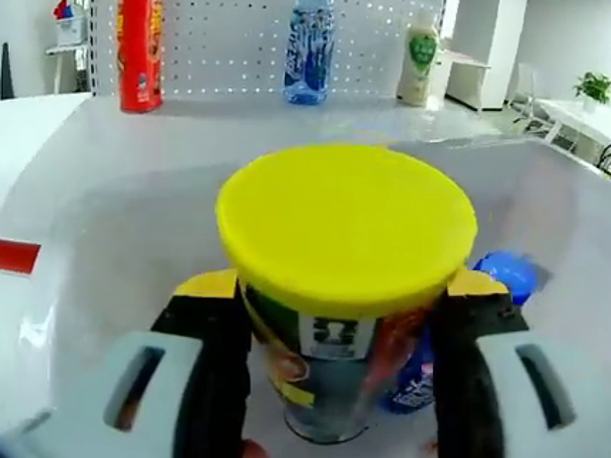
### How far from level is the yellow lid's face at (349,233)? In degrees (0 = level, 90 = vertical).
5 degrees.

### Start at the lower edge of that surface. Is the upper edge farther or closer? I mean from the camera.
Farther.

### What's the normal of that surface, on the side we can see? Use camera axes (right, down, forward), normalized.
[0.02, -0.69, -0.72]

